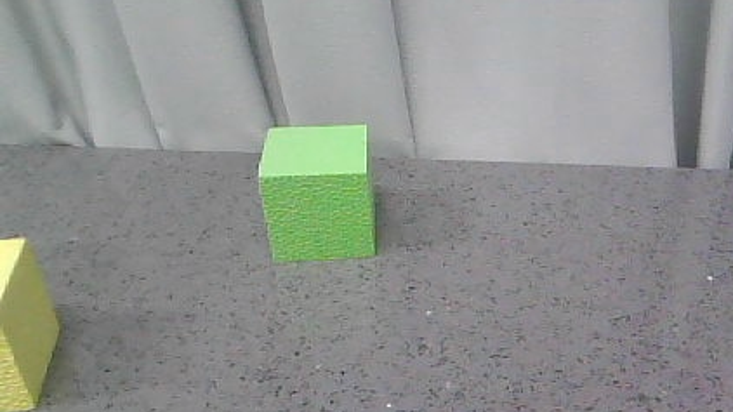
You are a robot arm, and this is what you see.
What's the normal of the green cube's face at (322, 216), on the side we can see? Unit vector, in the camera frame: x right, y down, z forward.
(-0.01, 0.55, -0.84)
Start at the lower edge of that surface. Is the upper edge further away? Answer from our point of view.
no
